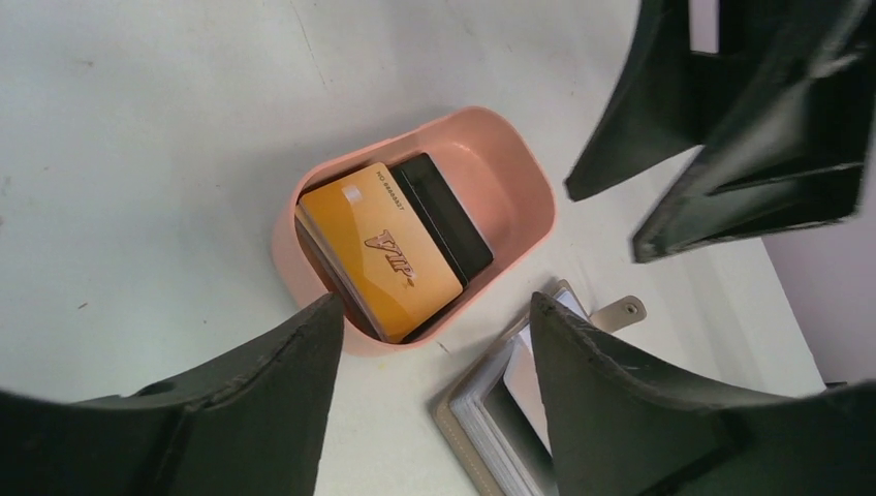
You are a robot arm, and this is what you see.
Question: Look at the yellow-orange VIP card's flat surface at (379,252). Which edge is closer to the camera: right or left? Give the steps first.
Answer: Normal (right, down, forward): x=0.51, y=-0.30, z=-0.80
Result: left

